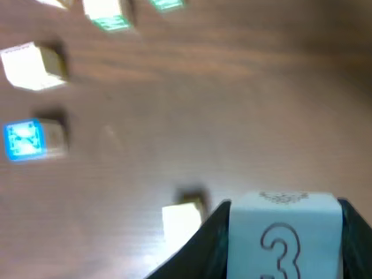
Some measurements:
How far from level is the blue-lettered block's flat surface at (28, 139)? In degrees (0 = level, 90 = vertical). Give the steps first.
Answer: Normal (right, down, forward): [-0.28, -0.03, -0.96]
Up: [-0.25, -0.03, -0.97]
Result: 2°.
